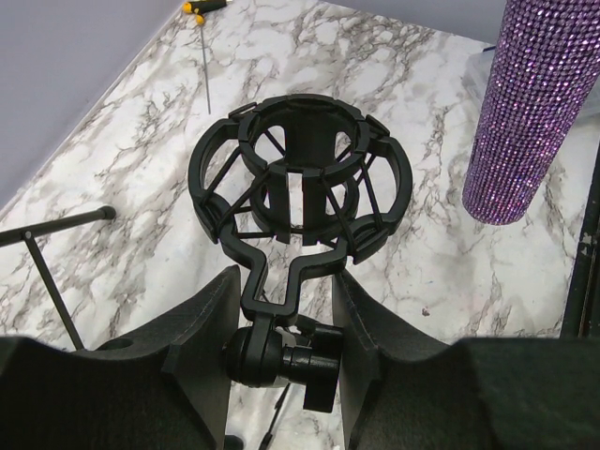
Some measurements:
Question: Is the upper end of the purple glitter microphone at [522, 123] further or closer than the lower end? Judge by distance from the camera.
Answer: closer

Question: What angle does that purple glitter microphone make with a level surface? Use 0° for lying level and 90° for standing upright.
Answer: 77 deg

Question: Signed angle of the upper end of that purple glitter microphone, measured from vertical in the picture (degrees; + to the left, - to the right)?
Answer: -20

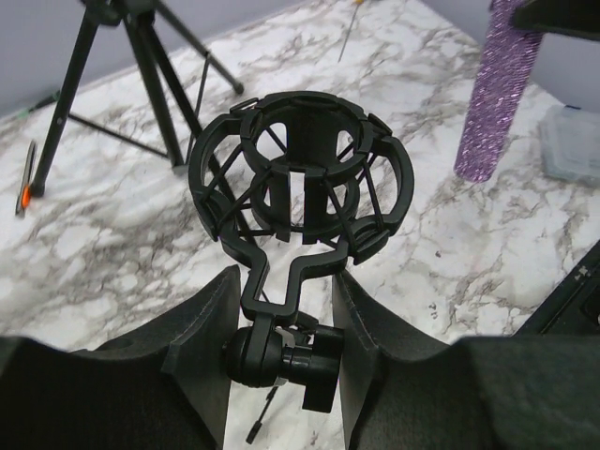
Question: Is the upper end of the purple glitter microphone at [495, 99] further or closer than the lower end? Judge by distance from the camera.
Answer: closer

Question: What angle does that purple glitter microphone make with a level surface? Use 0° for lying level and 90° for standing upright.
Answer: 67 deg

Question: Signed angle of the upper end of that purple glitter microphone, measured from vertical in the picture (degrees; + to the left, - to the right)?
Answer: -15

